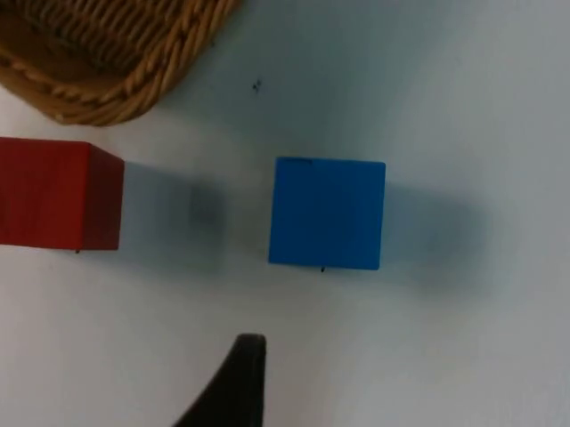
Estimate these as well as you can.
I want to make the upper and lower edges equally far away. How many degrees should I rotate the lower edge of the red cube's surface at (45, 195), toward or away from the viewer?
Turn it away from the viewer by 7°
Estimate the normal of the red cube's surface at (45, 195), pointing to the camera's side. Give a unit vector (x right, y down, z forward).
[-0.02, -0.08, -1.00]
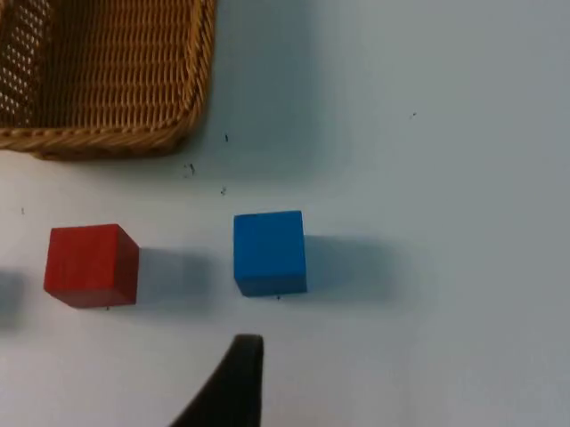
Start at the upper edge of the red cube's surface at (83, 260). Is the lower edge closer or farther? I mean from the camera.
Closer
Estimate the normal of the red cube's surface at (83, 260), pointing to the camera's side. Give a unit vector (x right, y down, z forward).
[-0.06, -0.43, -0.90]
